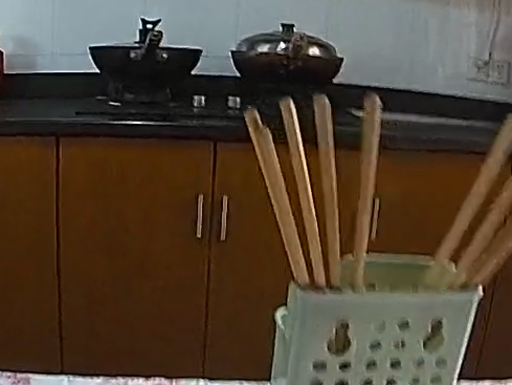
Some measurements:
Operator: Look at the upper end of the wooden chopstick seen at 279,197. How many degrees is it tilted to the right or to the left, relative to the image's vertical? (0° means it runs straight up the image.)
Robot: To the left by 16°
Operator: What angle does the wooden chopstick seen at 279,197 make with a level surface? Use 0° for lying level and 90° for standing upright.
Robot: 59°
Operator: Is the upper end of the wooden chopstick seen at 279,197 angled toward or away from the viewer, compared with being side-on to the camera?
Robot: Toward the viewer
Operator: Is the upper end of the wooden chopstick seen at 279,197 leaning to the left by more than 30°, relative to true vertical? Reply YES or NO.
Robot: NO
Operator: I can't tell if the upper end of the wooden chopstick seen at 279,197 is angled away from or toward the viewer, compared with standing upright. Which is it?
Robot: Toward the viewer
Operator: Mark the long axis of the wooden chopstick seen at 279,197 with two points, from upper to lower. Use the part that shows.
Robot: 252,107 and 304,287
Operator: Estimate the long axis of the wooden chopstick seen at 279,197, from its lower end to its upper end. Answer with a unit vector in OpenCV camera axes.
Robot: [-0.25, -0.79, -0.57]
